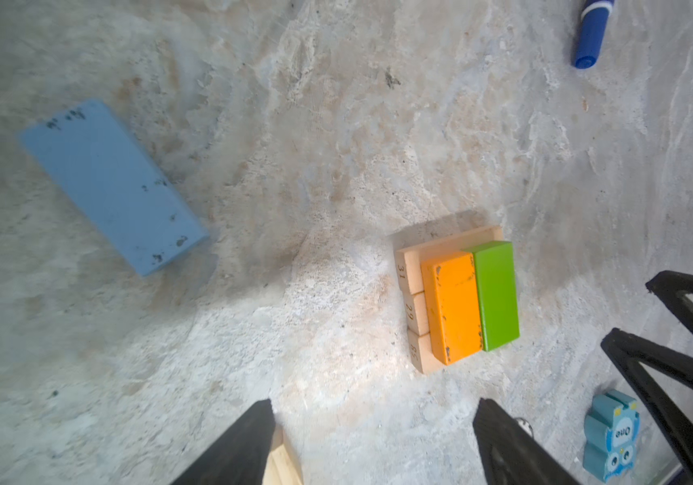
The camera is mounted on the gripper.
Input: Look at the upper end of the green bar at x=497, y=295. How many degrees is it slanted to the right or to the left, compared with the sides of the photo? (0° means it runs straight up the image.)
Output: 4 degrees left.
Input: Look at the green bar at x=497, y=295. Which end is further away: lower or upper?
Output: Lower.
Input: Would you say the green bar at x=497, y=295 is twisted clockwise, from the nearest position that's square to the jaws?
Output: No.
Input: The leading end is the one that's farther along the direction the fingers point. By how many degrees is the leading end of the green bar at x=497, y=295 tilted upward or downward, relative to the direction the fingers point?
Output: 72 degrees up.
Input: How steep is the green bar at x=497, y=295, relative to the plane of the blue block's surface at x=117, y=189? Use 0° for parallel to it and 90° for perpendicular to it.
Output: 0 degrees.
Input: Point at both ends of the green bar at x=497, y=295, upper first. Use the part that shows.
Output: x=493, y=241 and x=502, y=351
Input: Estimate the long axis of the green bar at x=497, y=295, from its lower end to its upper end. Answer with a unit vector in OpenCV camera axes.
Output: x=-0.16, y=-0.98, z=-0.08
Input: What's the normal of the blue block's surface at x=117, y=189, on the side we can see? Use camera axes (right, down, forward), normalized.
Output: x=0.26, y=0.04, z=-0.97
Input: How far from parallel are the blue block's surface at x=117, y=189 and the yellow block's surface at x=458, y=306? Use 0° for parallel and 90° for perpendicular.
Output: 1 degree.
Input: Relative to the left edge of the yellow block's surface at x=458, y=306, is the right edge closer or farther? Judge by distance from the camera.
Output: Farther.
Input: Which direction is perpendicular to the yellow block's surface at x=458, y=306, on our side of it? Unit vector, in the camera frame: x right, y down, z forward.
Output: x=0.27, y=0.03, z=-0.96
